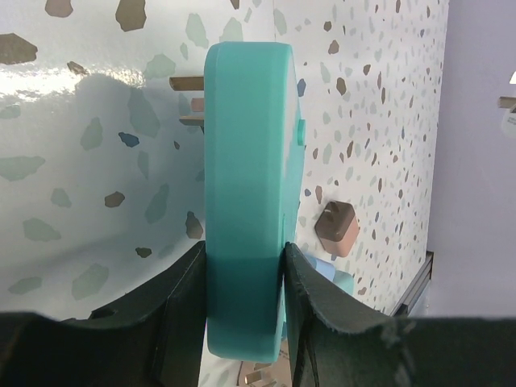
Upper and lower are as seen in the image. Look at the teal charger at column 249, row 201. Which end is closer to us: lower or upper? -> upper
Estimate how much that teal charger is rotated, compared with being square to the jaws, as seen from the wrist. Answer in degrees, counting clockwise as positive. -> 3
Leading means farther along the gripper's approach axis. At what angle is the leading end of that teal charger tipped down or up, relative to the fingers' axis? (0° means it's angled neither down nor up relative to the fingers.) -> up by 51°
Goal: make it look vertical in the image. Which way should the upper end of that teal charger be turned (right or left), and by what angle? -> turn it left by 3°
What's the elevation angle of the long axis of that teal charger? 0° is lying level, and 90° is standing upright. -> 0°
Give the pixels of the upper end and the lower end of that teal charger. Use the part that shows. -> column 257, row 42 and column 242, row 362
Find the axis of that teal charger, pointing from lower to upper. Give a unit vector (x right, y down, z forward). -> [0.05, -0.99, -0.16]
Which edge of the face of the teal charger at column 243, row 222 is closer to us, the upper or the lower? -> upper
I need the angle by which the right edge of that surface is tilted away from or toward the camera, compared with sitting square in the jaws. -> toward by 1°
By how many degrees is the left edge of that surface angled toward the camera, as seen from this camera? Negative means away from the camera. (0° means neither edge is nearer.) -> -3
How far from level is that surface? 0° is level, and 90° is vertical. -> 49°
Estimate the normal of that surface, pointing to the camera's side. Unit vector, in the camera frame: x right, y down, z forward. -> [-0.01, 0.18, -0.98]
